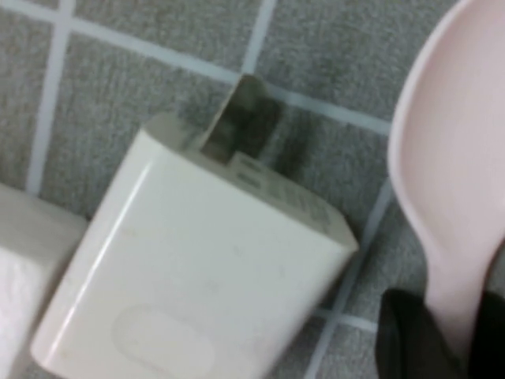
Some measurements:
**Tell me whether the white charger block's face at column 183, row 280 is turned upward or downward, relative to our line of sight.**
Down

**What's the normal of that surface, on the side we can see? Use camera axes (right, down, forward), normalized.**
x=-0.01, y=0.34, z=-0.94

